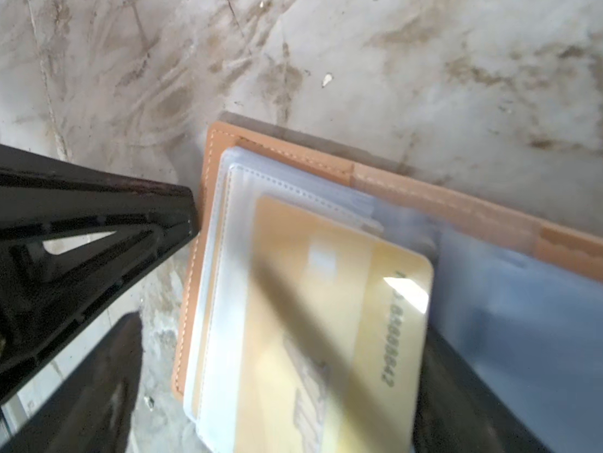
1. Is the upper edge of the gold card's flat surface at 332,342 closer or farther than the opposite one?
Closer
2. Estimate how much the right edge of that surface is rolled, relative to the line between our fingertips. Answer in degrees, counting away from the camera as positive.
-43
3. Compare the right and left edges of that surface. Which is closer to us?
The right edge
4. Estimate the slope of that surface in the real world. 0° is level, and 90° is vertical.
6 degrees
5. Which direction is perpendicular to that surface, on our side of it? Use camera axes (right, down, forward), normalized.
[-0.62, 0.18, -0.77]
